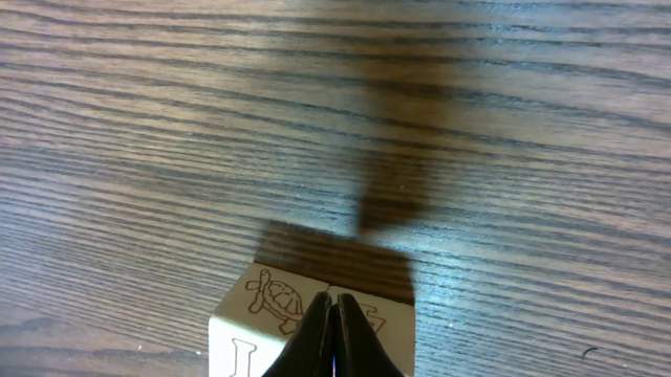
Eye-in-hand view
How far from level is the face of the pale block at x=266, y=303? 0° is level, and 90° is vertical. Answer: 89°.
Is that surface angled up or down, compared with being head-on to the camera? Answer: Up.
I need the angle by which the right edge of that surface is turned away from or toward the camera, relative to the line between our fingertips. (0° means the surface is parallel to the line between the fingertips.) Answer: 8° away.
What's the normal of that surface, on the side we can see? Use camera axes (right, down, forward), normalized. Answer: [0.15, -0.89, -0.42]
